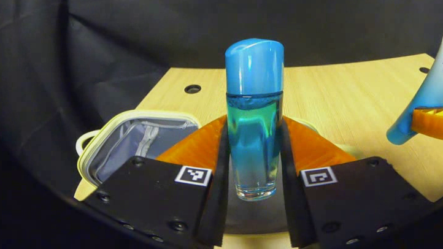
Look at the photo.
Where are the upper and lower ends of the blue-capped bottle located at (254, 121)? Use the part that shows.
(252, 38) and (257, 200)
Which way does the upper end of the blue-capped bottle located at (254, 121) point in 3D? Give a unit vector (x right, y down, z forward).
x=-0.05, y=-0.92, z=-0.40
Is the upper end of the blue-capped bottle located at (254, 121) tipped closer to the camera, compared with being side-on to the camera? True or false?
True
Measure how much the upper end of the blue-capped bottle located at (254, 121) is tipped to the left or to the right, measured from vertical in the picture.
Left by 2 deg
